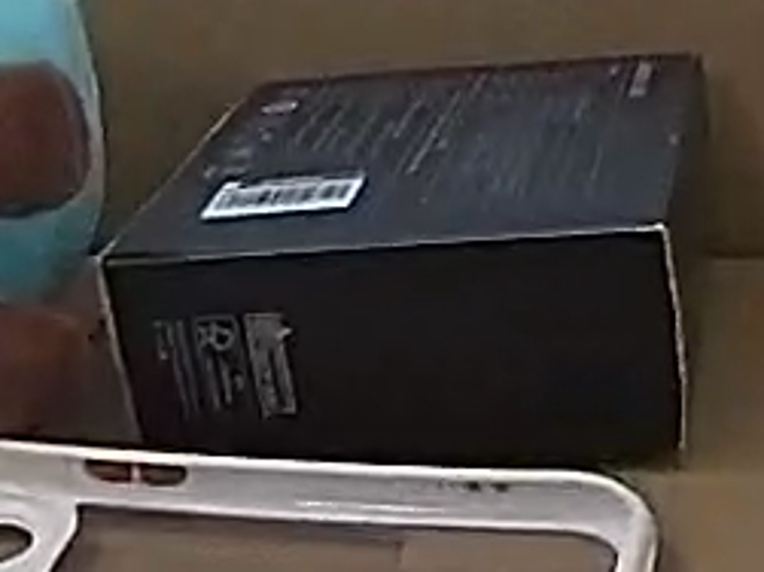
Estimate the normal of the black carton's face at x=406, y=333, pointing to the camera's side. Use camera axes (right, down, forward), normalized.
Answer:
[-0.20, 0.38, -0.90]
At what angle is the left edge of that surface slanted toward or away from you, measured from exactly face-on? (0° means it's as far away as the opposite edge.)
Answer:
Away by 12°
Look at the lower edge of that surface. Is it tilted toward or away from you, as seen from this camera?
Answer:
Away
